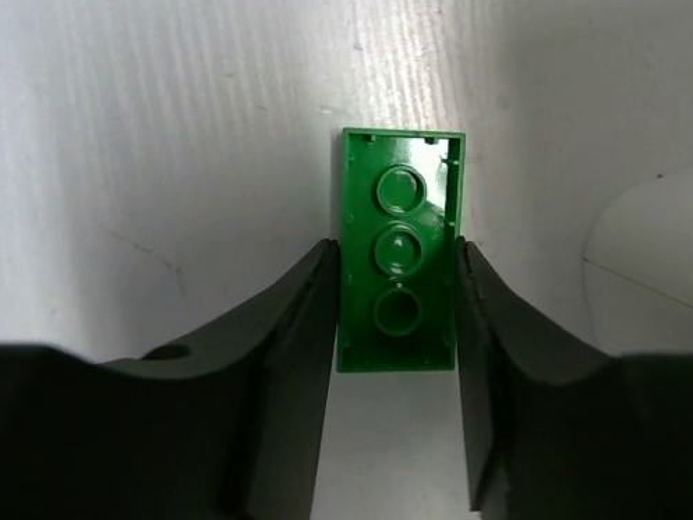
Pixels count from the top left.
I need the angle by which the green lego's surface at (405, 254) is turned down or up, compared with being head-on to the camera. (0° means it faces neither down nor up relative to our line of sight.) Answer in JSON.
{"direction": "down", "degrees": 10}
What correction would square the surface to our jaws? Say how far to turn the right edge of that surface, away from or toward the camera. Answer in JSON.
{"turn": "toward", "degrees": 8}
